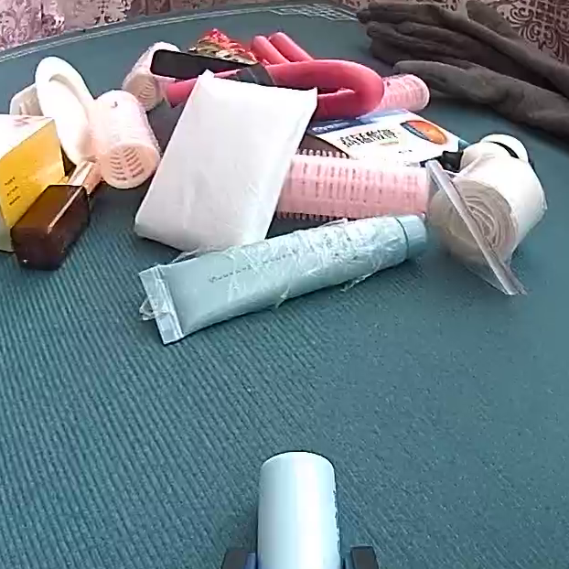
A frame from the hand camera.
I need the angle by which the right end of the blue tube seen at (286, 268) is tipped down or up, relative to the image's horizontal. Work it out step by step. Ends: right (433, 227); left (141, 316)
Result: 17° up.
